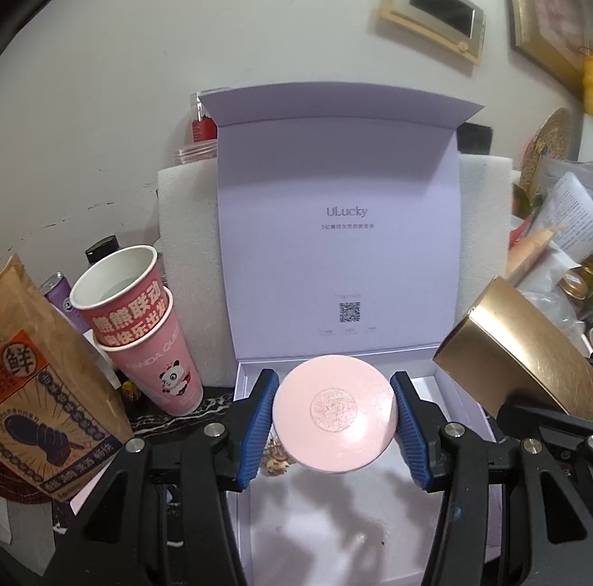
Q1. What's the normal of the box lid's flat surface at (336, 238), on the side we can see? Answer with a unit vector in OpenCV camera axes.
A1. x=-0.03, y=0.24, z=-0.97

